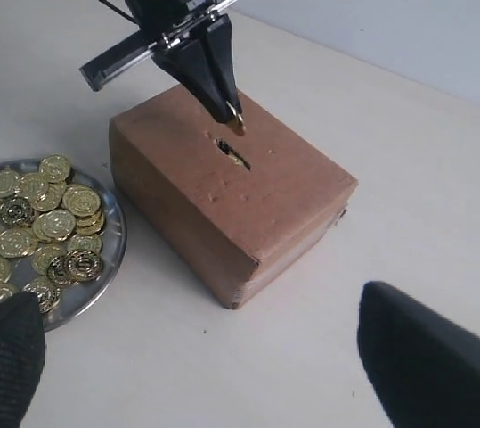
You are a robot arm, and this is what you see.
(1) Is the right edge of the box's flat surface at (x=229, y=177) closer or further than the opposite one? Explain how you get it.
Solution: Normal (right, down, forward): (0.15, -0.57, -0.81)
Result: Further.
